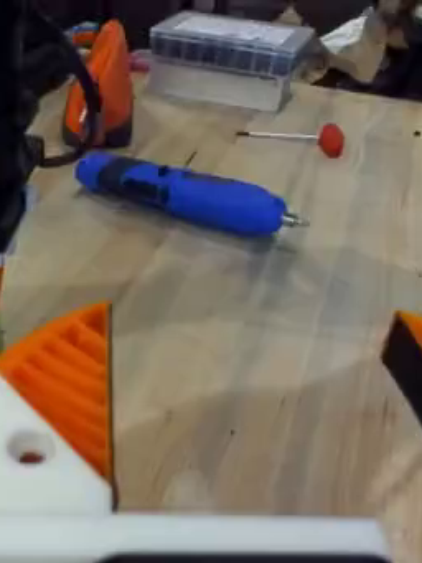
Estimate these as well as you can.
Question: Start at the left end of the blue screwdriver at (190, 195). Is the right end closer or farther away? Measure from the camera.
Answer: Closer.

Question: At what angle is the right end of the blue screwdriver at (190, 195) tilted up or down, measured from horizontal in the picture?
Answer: Down by 15°.

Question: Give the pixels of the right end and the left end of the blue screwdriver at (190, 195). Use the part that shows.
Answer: (307, 225) and (76, 165)

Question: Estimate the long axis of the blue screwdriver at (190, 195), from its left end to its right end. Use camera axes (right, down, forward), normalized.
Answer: [0.92, 0.30, -0.25]

